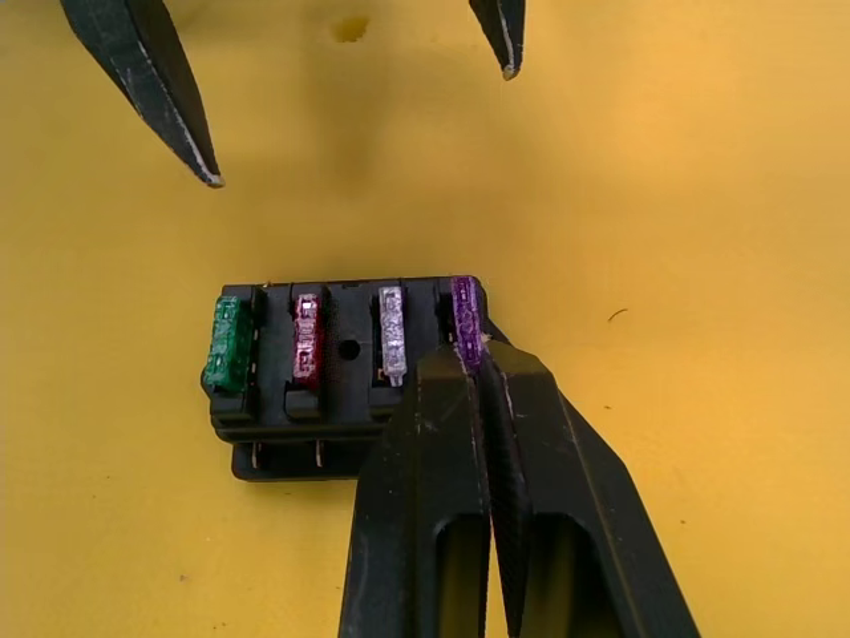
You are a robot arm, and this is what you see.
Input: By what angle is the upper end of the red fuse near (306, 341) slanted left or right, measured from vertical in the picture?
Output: 0°.
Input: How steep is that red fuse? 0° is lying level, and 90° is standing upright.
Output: 2°.
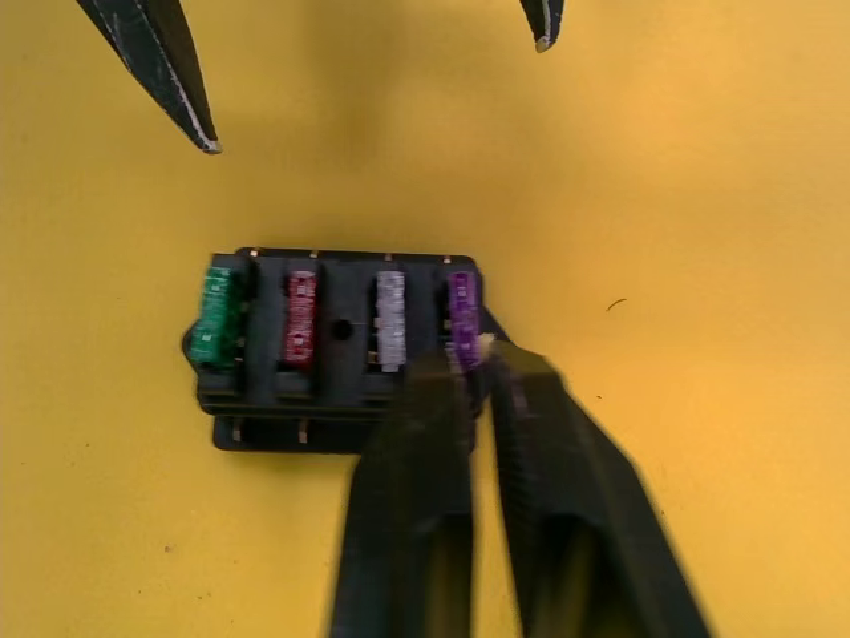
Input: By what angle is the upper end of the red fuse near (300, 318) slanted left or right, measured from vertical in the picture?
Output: 5° right.
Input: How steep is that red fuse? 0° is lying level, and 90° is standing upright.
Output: 4°.
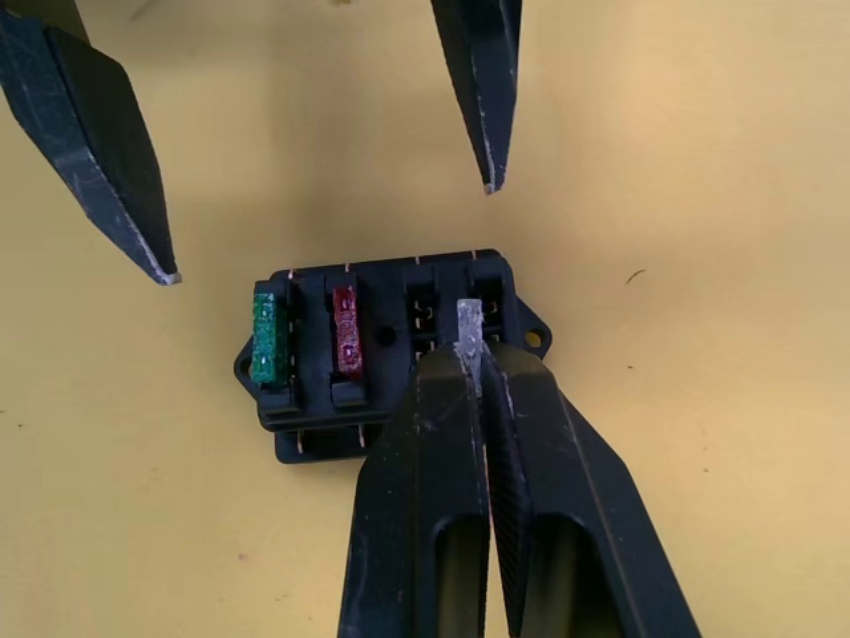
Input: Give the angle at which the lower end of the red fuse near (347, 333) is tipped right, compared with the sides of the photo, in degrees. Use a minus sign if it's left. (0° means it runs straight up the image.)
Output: 4
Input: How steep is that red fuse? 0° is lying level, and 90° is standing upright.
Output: 0°.
